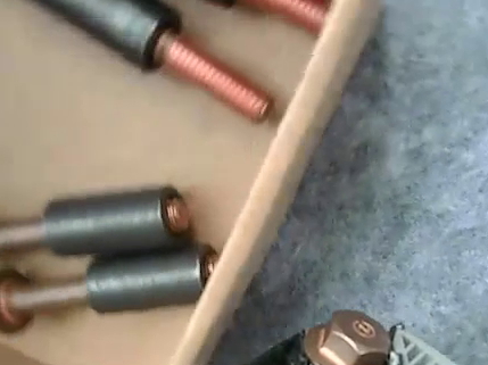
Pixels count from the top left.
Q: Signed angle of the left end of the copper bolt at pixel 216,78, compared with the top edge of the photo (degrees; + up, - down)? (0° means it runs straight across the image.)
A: 33
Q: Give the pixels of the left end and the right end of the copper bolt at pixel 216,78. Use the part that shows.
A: 158,42 and 269,112
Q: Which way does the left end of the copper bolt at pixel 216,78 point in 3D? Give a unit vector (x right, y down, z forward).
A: [-0.86, -0.51, 0.06]
